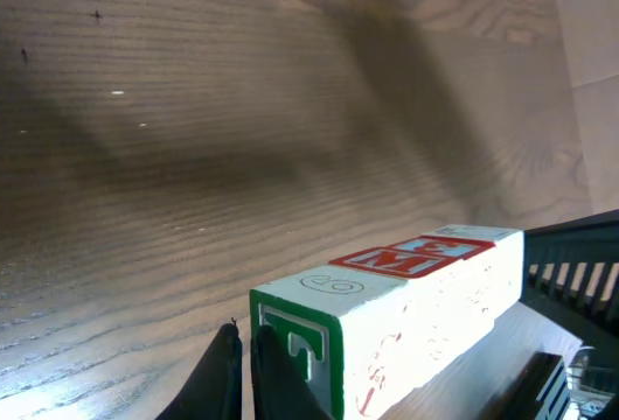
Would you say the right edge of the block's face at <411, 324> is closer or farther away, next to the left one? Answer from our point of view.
farther away
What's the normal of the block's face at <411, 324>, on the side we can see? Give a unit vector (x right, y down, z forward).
(0.73, 0.06, -0.68)
